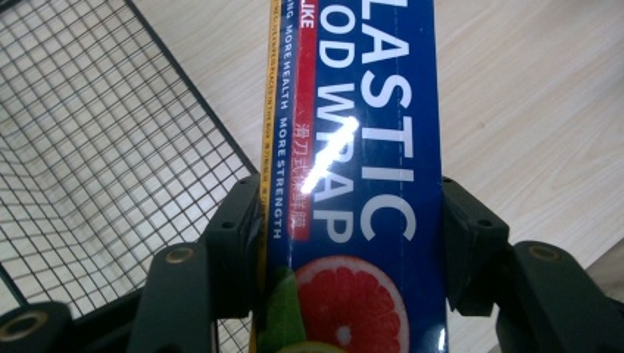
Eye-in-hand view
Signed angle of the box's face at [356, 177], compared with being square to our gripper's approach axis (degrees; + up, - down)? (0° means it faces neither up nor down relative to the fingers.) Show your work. Normal (right, down, forward): x=0.09, y=-0.23, z=-0.97
Fingers: x=0.00, y=-0.30, z=0.95
Result: 31
